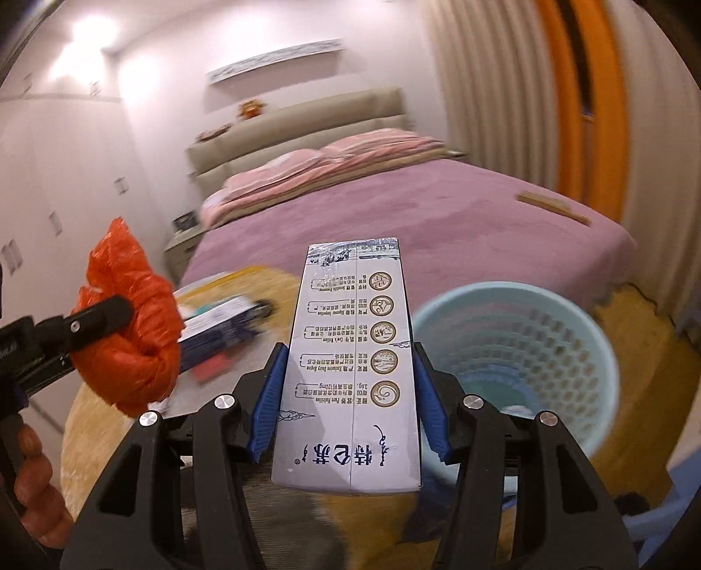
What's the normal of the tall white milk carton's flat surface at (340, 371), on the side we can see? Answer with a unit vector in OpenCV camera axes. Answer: [-0.09, -0.65, -0.76]
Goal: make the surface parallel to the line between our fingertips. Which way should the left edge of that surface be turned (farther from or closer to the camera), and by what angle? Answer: turn it closer to the camera by 5 degrees
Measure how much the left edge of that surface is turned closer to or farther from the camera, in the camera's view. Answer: farther by 8 degrees
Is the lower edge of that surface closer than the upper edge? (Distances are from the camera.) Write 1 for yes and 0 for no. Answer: 1
